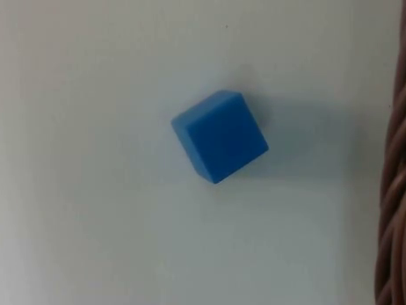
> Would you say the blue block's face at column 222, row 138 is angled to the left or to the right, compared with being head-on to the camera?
To the right.
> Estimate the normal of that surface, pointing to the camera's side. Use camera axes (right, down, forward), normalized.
x=0.25, y=0.07, z=-0.96
